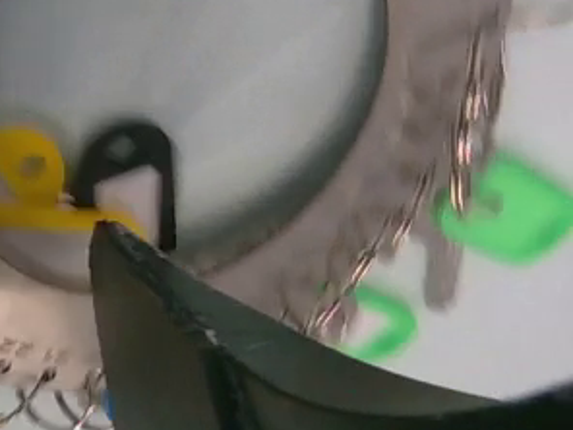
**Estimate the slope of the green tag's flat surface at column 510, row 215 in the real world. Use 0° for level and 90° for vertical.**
1°

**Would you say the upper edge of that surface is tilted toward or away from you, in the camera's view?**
toward

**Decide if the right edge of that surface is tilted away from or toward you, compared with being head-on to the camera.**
away

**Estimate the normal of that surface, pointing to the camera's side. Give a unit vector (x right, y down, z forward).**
[0.48, 0.63, -0.61]

